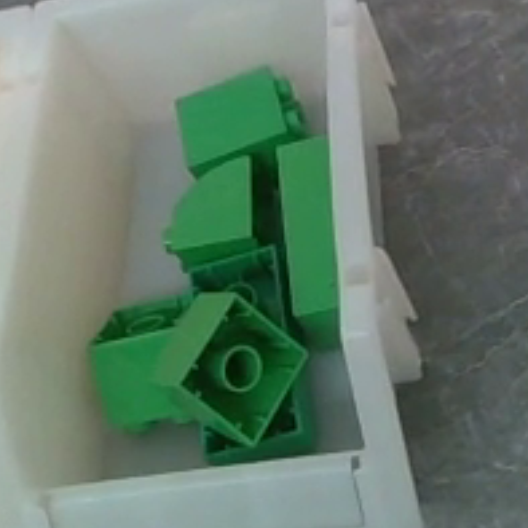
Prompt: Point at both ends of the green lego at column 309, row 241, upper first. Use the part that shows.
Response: column 301, row 139 and column 318, row 349

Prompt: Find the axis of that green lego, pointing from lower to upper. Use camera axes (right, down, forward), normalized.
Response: x=-0.05, y=-0.90, z=0.44

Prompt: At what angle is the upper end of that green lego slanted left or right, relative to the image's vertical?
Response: 5° left

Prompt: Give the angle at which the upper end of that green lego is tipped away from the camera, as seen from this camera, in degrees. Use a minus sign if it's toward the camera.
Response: 27

